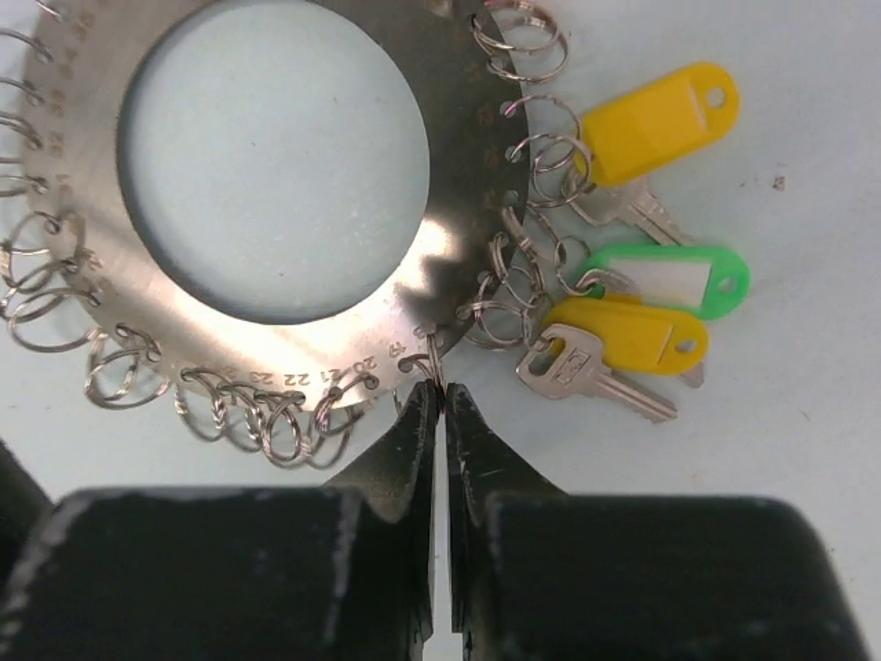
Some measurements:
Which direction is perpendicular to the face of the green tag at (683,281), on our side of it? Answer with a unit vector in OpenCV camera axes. x=-0.09, y=0.35, z=-0.93
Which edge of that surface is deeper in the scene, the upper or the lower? lower
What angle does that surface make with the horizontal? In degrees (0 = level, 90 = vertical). 9 degrees
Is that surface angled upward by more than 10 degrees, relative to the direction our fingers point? yep
